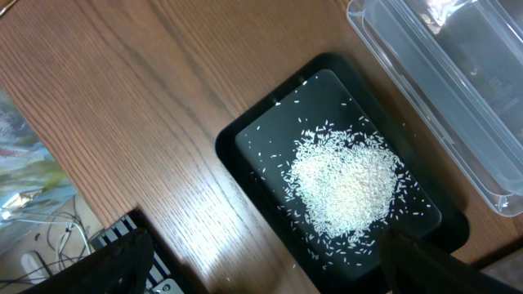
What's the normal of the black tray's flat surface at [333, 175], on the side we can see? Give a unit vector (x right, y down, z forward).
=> x=-0.12, y=0.05, z=-0.99
